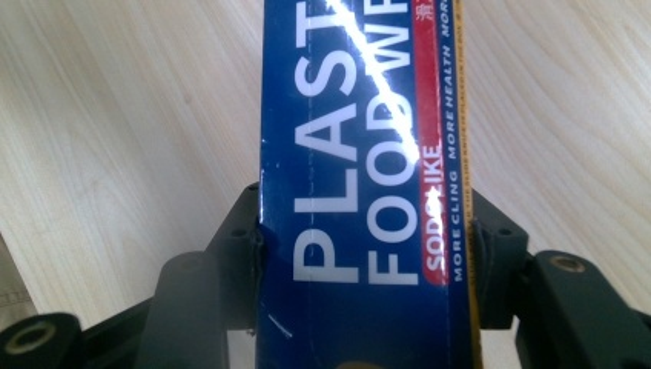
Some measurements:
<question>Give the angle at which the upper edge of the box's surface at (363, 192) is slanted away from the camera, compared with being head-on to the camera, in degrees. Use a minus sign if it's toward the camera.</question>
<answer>3</answer>
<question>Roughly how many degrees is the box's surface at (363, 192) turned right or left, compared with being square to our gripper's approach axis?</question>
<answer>8 deg left</answer>
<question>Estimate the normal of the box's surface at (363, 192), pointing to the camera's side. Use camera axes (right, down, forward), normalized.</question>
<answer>[-0.12, -0.08, -0.99]</answer>
